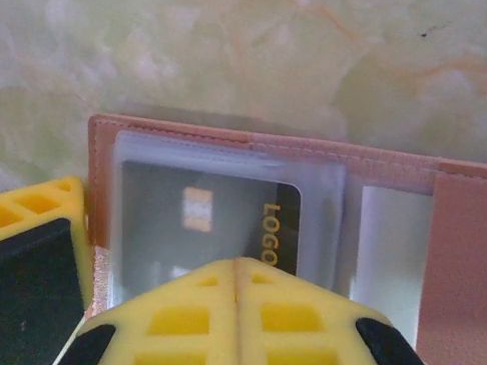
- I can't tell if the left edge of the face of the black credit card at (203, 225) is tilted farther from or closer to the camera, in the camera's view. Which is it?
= farther
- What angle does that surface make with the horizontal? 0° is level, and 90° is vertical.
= 2°
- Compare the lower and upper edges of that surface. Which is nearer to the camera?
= upper
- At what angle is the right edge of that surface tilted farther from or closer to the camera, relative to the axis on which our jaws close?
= 26° closer
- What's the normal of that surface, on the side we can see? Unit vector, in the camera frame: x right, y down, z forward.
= (-0.40, 0.19, -0.89)
